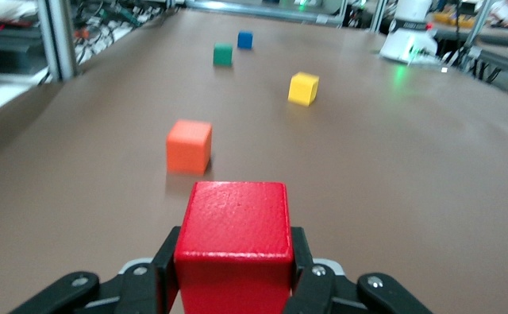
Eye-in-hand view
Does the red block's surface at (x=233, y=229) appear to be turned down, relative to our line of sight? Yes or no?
no

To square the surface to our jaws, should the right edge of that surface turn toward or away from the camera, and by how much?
turn it toward the camera by 2°

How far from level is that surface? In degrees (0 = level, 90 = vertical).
7°

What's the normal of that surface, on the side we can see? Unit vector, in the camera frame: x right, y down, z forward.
(0.02, -0.80, -0.60)

